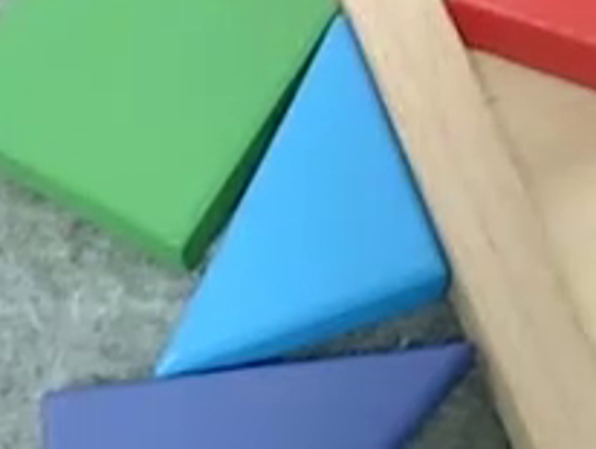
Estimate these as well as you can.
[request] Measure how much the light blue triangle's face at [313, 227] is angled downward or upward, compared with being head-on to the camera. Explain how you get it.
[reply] Normal (right, down, forward): (-0.05, -0.44, -0.89)
Result: 26 degrees upward
